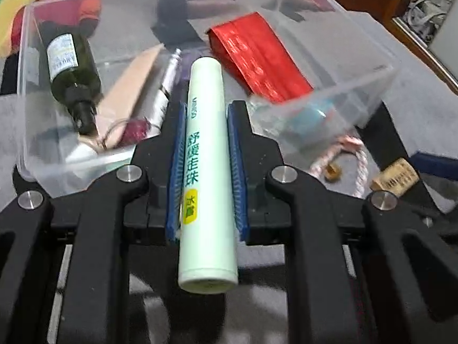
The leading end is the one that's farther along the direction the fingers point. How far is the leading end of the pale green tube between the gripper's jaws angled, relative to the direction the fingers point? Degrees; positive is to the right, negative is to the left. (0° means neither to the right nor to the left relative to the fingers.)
0

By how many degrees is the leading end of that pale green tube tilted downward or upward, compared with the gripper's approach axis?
upward by 11 degrees

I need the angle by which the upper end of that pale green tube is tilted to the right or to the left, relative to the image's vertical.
0 degrees

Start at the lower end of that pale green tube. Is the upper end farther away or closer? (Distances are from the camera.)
farther away

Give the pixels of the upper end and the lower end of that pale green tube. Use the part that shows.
column 207, row 57 and column 208, row 294

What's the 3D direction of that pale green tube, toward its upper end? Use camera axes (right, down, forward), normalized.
(-0.06, -0.78, 0.62)

